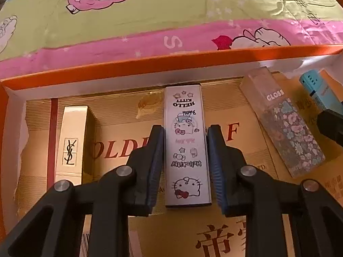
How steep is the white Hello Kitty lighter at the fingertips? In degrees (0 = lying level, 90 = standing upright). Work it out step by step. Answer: Ends: upper (181, 85); lower (191, 206)
Axis, lower to upper (right, down, forward): (-0.04, -0.93, 0.37)
Up: (0.01, -0.34, -0.94)
Result: 2 deg.
